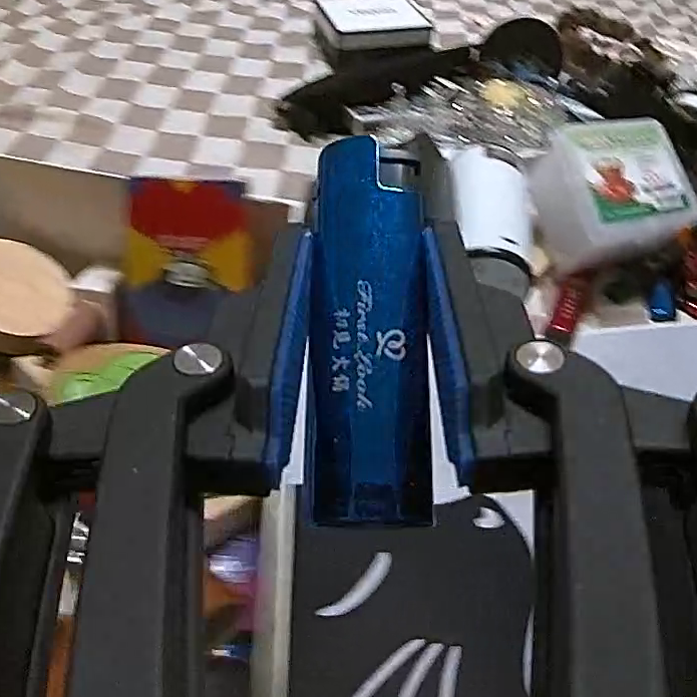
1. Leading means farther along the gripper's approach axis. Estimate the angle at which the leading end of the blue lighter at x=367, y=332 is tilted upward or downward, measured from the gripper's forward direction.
up by 39 degrees
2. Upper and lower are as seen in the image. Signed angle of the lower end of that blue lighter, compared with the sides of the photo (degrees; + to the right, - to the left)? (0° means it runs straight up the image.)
1
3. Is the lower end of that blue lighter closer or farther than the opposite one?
closer
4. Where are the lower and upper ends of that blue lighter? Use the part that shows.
x=371, y=526 and x=363, y=135
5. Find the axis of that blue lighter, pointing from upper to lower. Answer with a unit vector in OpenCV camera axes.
x=0.01, y=0.98, z=-0.20
